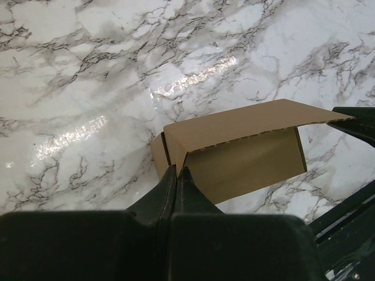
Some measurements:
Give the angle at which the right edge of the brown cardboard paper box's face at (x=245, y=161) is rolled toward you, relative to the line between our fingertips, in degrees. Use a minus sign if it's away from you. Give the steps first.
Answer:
Normal (right, down, forward): [0.23, -0.07, -0.97]
Line between the fingertips: [1.00, 0.00, -0.01]
Result: -14
